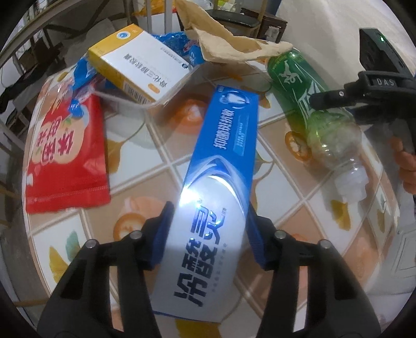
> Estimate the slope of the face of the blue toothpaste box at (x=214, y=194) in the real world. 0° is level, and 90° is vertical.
1°
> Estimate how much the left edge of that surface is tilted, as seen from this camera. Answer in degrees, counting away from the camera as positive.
-7
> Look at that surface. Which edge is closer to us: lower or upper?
lower
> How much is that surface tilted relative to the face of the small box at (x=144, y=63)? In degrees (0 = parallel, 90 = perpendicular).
31°
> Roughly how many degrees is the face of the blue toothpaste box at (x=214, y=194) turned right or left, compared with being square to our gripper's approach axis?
right by 6°
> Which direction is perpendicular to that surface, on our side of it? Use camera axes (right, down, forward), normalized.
x=0.09, y=-0.40, z=-0.91
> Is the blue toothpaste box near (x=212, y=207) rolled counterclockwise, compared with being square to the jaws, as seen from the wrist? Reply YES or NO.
NO
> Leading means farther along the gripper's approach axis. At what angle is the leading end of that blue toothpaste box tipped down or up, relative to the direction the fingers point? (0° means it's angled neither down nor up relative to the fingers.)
up by 48°
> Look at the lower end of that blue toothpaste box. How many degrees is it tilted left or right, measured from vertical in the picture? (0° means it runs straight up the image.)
left by 15°
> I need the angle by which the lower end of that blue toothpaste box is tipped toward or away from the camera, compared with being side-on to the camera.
toward by 23°
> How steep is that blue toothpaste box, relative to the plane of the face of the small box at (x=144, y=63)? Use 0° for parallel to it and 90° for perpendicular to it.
9°
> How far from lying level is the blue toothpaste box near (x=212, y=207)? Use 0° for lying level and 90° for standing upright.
0°
